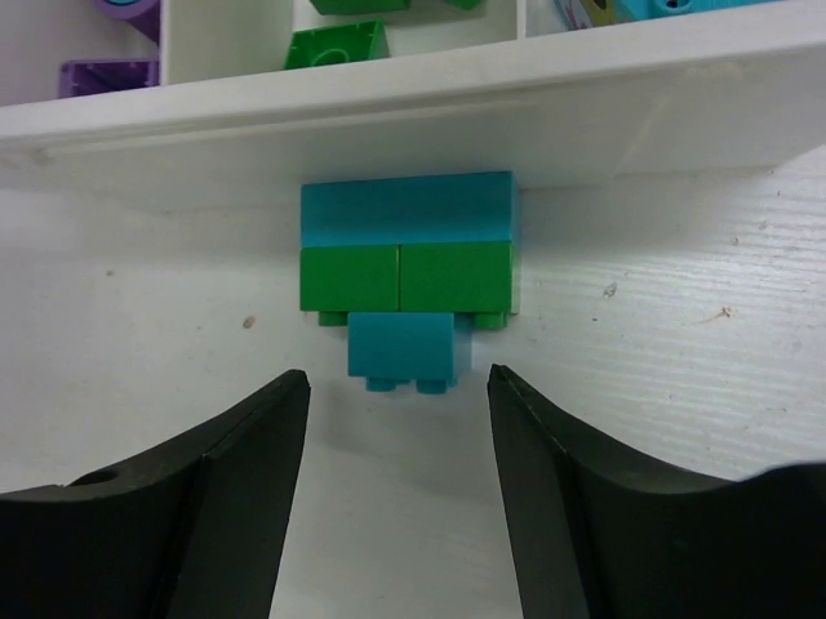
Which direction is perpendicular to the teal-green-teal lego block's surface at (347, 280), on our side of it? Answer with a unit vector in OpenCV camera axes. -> (-0.27, 0.00, -0.96)
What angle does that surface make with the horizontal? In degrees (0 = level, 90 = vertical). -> 1 deg
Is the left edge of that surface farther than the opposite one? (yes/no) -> yes
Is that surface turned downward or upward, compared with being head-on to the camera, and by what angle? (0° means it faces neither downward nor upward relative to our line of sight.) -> 4 deg upward
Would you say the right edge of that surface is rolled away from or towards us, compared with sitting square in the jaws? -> towards us
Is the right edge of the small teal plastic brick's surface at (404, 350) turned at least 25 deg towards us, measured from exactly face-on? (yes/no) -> no
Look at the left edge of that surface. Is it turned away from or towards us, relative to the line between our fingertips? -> away from us
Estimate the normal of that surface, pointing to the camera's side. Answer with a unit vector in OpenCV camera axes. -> (-0.27, 0.02, -0.96)
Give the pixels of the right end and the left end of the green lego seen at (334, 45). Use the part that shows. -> (386, 38) and (281, 52)
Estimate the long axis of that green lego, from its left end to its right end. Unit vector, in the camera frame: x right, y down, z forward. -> (0.96, 0.03, -0.29)
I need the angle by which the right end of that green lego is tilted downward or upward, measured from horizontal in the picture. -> 7 deg upward
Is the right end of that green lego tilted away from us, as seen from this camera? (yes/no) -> no
